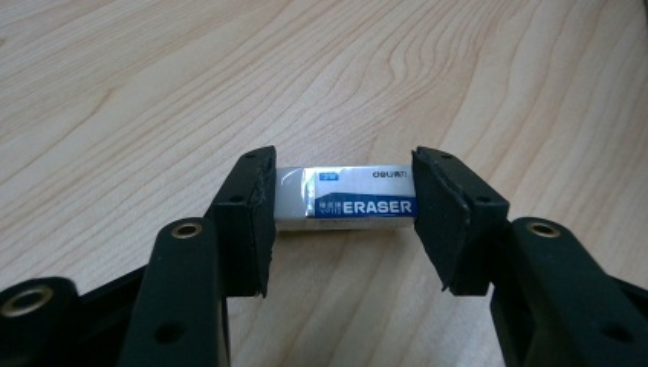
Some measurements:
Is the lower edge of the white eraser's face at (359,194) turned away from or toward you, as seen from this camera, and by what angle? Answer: toward me by 24°
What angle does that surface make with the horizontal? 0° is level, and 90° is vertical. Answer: 4°
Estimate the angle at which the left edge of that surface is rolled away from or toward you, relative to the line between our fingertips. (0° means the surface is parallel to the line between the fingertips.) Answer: toward me by 3°
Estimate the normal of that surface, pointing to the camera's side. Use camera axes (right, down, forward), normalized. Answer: x=0.05, y=-0.44, z=-0.90
